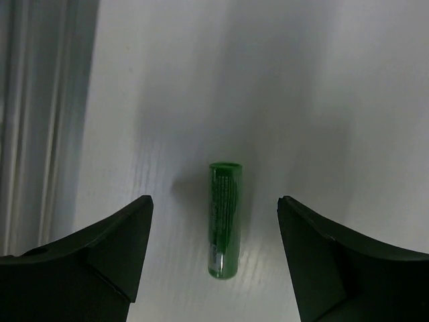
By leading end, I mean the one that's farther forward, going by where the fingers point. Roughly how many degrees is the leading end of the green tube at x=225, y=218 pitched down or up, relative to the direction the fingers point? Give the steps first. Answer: Ends: upper x=227, y=163; lower x=223, y=278
Axis, lower to upper (right, down, forward): (0.03, -0.99, -0.14)
Fingers: (0.00, -0.75, 0.67)
Result: 50 degrees up
